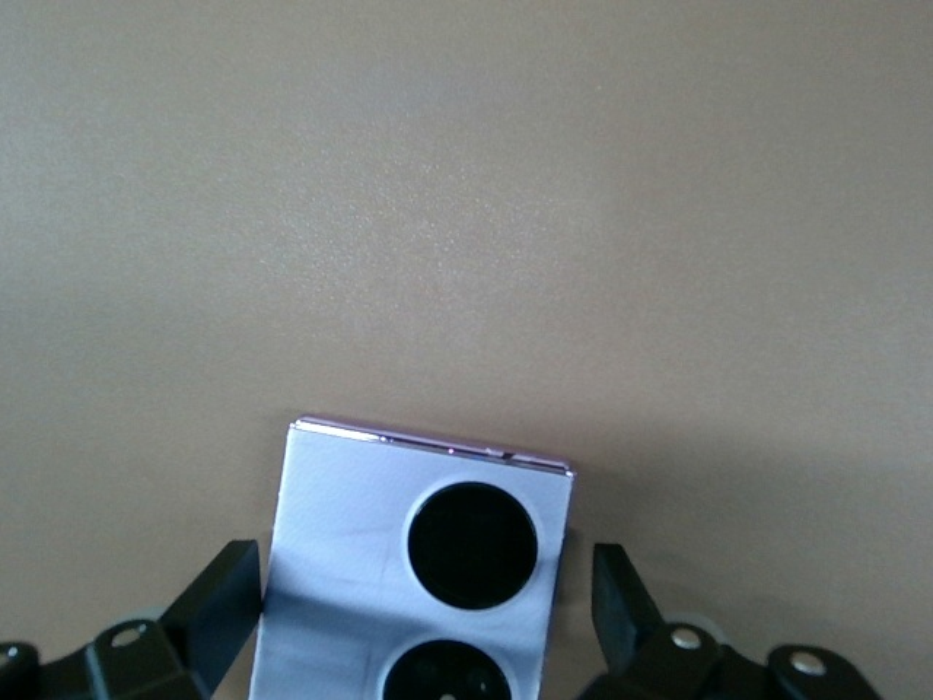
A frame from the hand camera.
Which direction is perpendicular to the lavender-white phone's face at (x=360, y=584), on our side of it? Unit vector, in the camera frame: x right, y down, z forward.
x=-0.08, y=-0.02, z=-1.00

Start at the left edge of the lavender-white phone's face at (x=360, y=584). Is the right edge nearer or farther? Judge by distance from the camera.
nearer

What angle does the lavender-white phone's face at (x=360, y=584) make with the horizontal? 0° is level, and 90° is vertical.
1°

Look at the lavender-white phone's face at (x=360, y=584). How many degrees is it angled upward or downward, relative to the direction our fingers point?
8° up

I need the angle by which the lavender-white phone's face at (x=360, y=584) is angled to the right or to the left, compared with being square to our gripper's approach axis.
5° left

